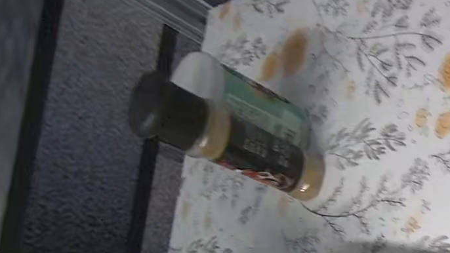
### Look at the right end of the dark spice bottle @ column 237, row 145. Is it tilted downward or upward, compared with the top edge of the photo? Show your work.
Ends: right column 321, row 183; left column 130, row 98
Result: Down.

